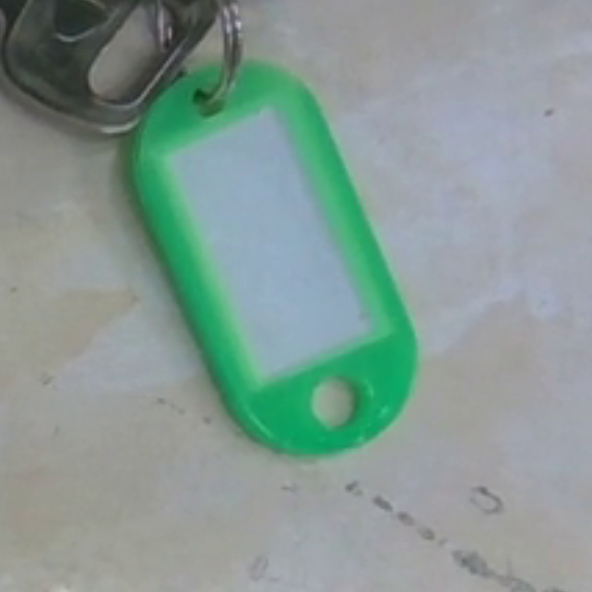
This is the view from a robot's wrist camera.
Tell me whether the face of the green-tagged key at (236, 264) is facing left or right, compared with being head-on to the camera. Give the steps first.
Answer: Normal (right, down, forward): x=0.43, y=-0.12, z=-0.89
Result: Right.
